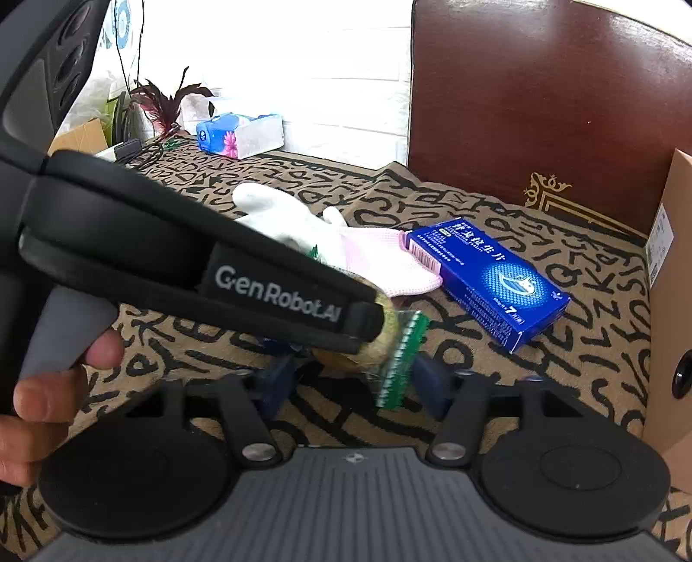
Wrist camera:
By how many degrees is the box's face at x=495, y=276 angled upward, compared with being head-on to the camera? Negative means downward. 53
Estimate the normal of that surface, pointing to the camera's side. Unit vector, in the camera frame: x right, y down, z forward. x=-0.04, y=-0.76, z=-0.65
